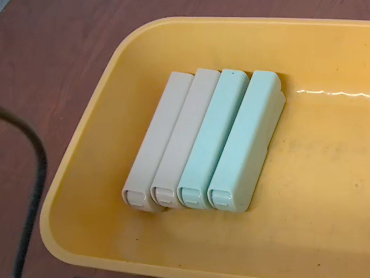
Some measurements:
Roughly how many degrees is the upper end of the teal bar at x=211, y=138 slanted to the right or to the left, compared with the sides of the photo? Right by 21°
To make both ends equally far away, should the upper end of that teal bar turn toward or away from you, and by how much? Turn it toward me by 30°
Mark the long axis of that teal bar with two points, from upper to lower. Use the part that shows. x=238, y=69 and x=186, y=206
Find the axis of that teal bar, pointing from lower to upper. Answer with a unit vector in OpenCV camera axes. (0.38, -0.80, 0.46)
